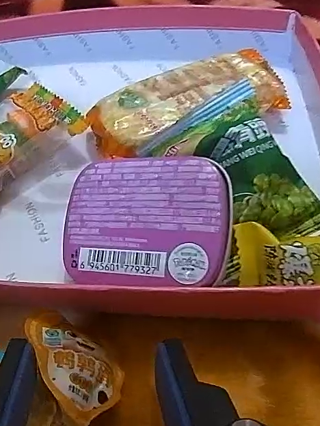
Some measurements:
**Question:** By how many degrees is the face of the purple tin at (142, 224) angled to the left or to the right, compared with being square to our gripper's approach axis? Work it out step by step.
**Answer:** Normal (right, down, forward): x=-0.33, y=-0.26, z=-0.91
Fingers: x=-0.15, y=-0.19, z=0.97
Result: to the left by 30°

